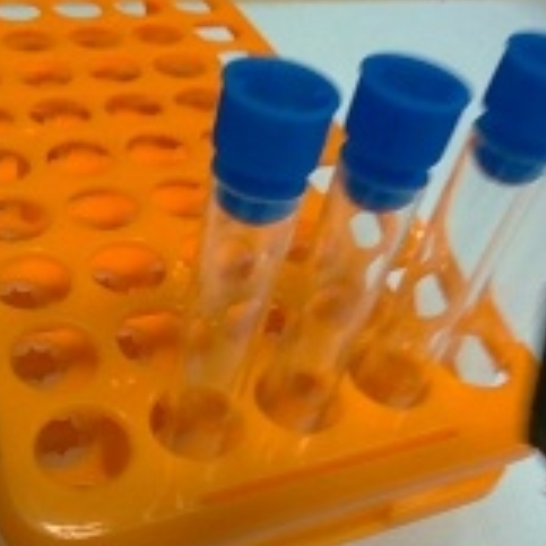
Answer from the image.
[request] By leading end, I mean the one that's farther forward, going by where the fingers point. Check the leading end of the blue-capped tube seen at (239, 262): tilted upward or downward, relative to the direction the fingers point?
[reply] Downward
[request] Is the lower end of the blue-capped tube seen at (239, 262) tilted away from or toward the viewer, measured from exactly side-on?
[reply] Away from the viewer
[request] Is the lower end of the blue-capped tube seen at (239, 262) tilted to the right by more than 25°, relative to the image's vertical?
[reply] No
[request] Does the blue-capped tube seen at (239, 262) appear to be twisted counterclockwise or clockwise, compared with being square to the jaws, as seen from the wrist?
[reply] Clockwise
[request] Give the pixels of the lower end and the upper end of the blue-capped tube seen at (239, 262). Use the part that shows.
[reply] (191, 457) and (288, 61)
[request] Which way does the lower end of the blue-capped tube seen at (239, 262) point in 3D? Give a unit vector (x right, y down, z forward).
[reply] [-0.20, 0.69, 0.69]
